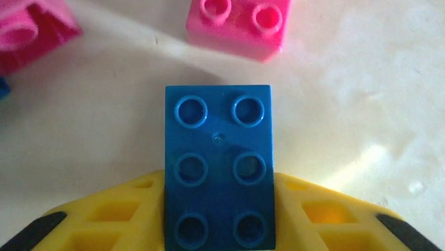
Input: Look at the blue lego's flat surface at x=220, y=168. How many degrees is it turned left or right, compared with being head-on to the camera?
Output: Right by 2 deg
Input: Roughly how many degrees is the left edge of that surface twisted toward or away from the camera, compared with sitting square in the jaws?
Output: Toward by 2 deg
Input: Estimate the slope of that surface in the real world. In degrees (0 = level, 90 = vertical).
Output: 3 deg
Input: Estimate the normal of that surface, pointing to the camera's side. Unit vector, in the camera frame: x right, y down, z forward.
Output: (0.04, 0.03, -1.00)
